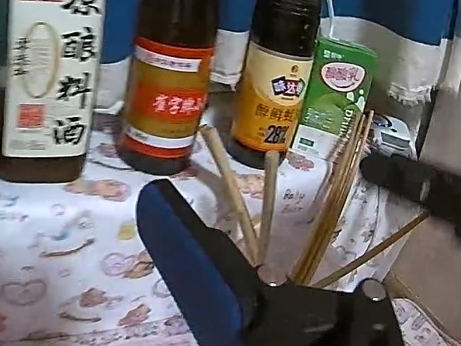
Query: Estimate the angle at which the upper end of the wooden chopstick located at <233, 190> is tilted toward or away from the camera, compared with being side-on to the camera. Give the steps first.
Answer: Ends: upper <205, 123>; lower <257, 258>
Axis, lower to upper (right, down, forward): x=-0.39, y=-0.86, z=-0.33
Result: 22° toward
